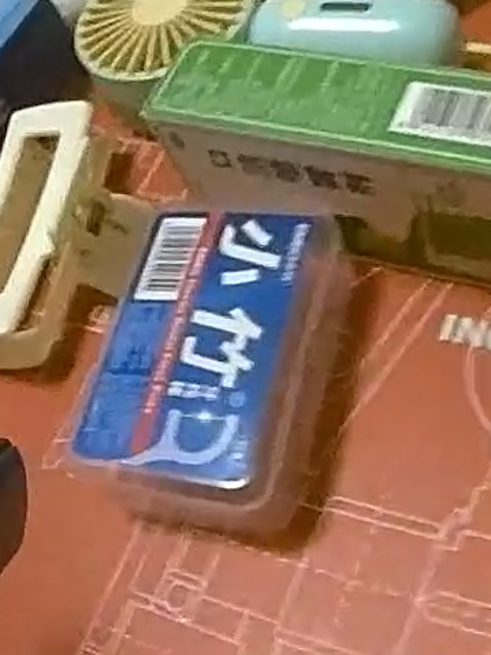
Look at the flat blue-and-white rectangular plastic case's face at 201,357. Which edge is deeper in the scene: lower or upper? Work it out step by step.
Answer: Normal (right, down, forward): (-0.32, -0.48, -0.81)
Result: The upper edge
